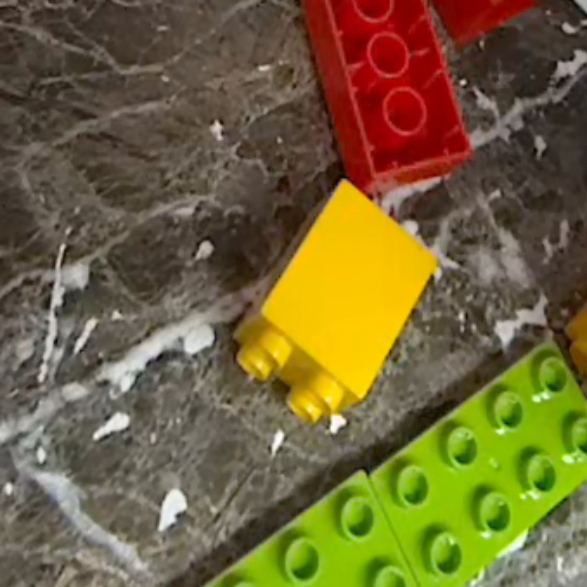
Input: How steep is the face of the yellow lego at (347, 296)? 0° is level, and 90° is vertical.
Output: 0 degrees
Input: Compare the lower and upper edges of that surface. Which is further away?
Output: upper
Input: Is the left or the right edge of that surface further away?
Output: right
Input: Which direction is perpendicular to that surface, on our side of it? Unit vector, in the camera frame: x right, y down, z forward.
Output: [0.26, -0.20, -0.95]
